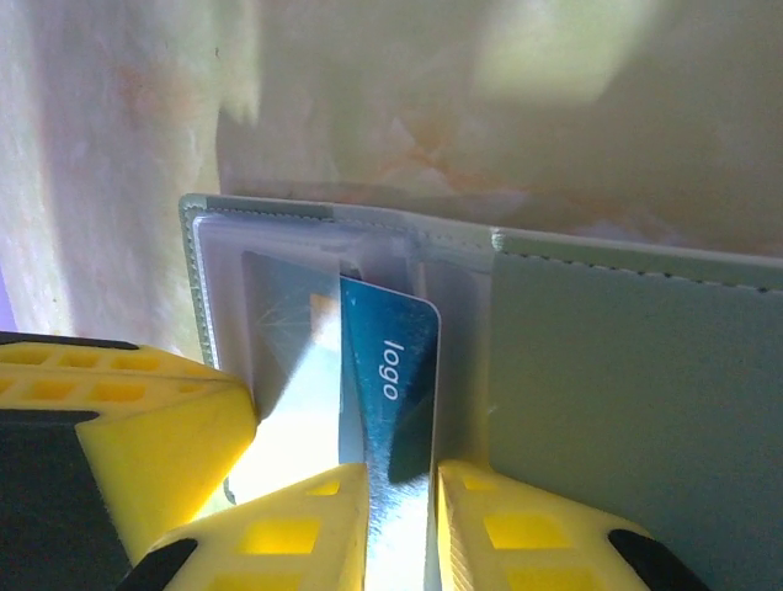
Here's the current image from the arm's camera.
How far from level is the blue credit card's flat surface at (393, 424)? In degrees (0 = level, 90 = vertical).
10 degrees
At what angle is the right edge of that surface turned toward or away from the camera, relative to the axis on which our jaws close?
Toward the camera by 33 degrees
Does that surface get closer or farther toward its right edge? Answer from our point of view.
Closer
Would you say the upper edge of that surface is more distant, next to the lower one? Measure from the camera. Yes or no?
No
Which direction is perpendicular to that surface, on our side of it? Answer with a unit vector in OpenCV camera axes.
[-0.54, 0.28, -0.79]
